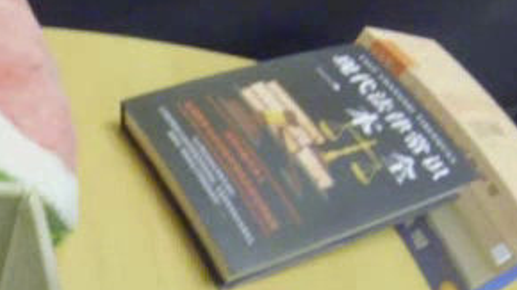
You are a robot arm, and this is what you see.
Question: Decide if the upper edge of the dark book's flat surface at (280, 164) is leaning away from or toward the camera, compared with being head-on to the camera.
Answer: away

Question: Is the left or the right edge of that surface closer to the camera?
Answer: left

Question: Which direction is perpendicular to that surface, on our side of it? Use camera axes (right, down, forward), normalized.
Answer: x=0.23, y=-0.58, z=-0.78

